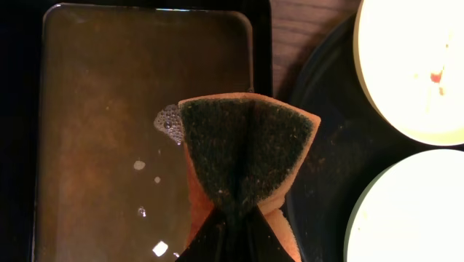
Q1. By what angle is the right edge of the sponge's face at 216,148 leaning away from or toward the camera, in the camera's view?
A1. 6° toward

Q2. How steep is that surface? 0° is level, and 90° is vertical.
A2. 9°

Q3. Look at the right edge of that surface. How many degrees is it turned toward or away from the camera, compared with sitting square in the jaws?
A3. 2° toward

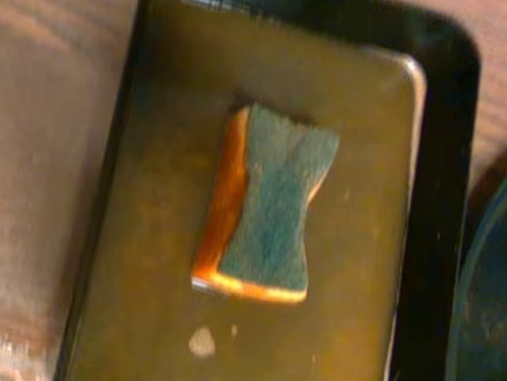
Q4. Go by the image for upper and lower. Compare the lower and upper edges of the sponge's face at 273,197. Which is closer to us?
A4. lower

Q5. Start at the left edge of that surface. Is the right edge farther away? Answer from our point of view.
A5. yep

